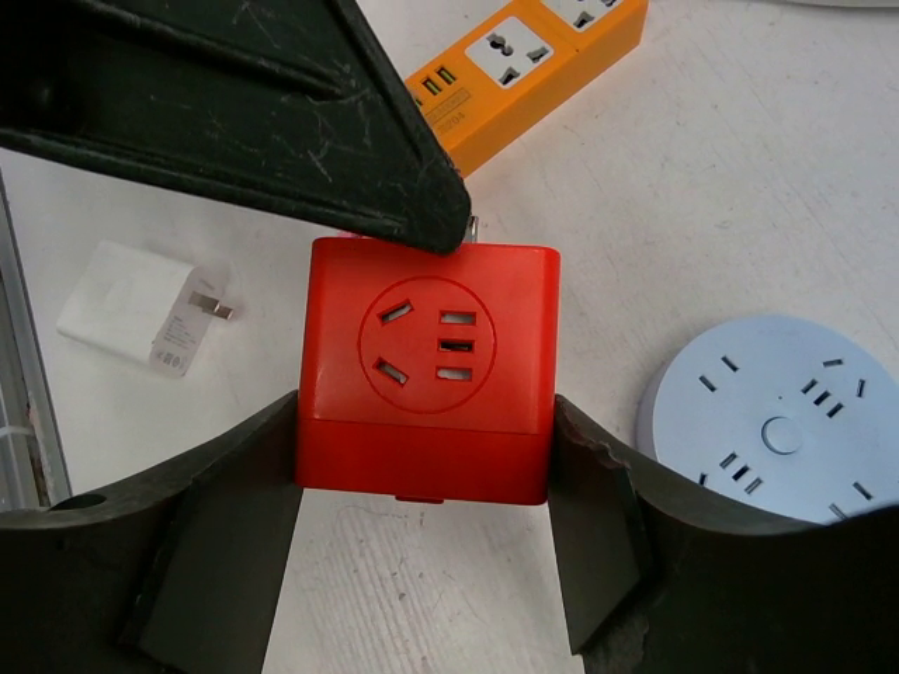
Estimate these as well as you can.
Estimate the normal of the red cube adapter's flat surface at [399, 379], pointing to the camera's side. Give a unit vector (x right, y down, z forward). x=-0.04, y=-0.09, z=-1.00
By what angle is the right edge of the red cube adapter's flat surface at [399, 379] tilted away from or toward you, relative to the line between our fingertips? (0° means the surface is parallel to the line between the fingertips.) Toward by 3 degrees.
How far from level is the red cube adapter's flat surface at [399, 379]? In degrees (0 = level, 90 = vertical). 13 degrees.
